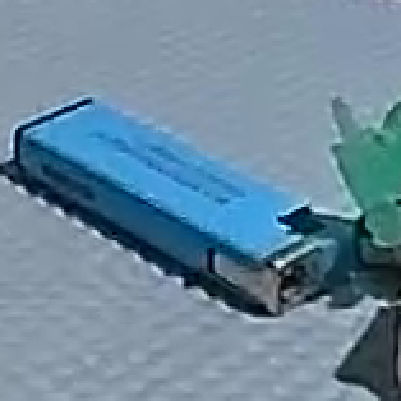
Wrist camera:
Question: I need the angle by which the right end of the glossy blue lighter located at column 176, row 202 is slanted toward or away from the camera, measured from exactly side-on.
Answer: Toward by 40°

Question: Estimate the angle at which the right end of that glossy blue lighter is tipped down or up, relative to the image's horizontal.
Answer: Down by 29°

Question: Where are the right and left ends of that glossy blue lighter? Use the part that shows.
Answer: column 328, row 286 and column 24, row 119

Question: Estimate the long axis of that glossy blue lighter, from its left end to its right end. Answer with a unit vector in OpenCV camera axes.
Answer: x=0.69, y=0.38, z=-0.62

